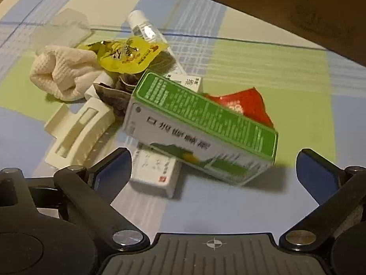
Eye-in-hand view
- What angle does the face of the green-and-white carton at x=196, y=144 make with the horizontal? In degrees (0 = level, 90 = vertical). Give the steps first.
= Normal (right, down, forward): x=-0.29, y=0.78, z=-0.56
Up: x=-0.12, y=-0.52, z=-0.85
Result: 84 degrees.
